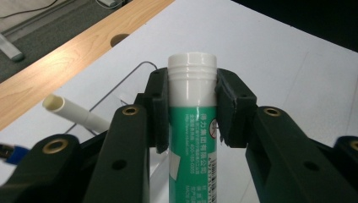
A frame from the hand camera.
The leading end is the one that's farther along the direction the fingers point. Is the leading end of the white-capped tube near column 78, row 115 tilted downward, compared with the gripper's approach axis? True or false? True
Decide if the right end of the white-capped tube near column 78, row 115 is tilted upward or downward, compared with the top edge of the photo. Downward
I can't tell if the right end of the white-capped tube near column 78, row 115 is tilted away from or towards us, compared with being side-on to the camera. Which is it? Away from us
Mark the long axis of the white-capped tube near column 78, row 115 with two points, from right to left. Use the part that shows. column 107, row 129 and column 45, row 98
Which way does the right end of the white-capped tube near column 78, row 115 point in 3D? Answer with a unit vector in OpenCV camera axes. [0.43, 0.47, 0.77]
